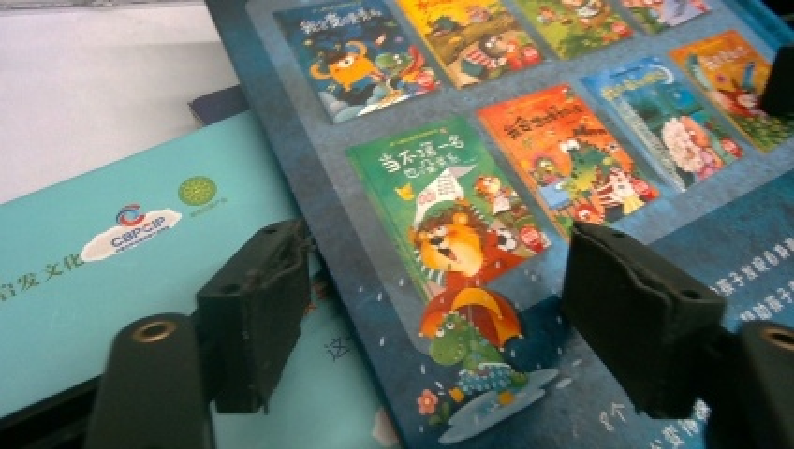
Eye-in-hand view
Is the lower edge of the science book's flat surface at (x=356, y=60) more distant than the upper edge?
no

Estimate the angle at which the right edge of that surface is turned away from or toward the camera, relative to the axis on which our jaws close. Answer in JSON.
{"direction": "away", "degrees": 7}

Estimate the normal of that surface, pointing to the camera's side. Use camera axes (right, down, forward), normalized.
(0.12, -0.43, -0.90)

